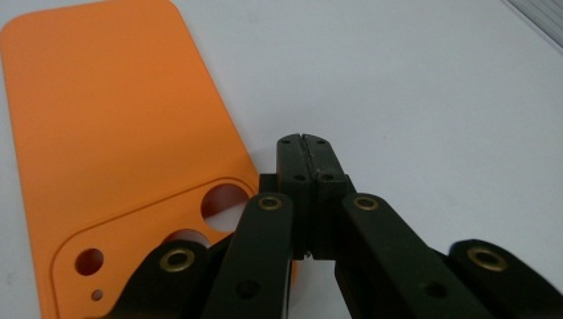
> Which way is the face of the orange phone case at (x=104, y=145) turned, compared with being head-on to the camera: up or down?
Up
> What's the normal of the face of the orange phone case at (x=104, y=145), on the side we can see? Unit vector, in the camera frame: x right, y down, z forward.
x=0.14, y=-0.44, z=-0.88
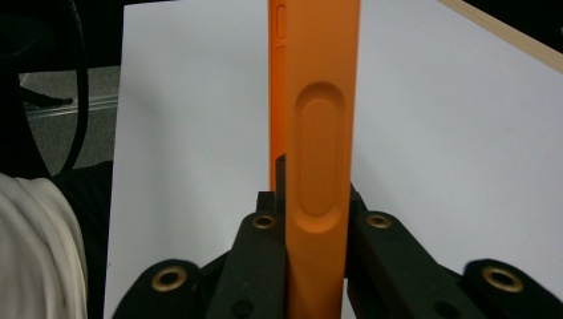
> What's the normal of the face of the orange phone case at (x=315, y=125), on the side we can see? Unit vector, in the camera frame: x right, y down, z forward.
x=0.01, y=0.29, z=-0.96
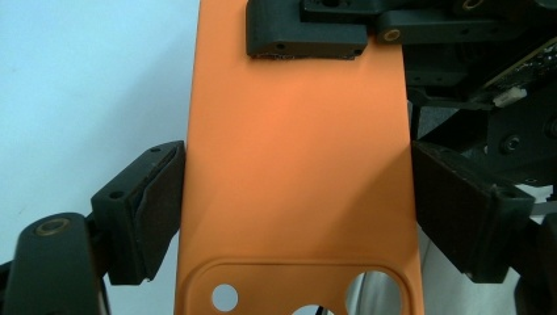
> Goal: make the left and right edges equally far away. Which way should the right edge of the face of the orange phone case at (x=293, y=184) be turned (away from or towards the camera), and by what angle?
Turn it towards the camera by 4 degrees
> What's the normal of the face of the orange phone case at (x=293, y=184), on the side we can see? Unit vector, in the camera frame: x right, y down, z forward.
x=0.01, y=-0.11, z=-0.99
